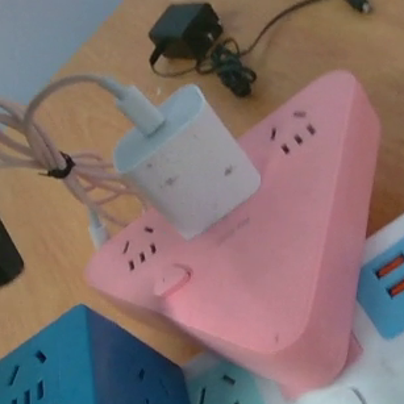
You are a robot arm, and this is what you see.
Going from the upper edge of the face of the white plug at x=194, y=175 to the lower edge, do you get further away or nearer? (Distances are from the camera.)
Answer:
Further away
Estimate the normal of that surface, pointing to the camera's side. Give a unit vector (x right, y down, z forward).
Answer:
x=0.24, y=0.51, z=-0.83
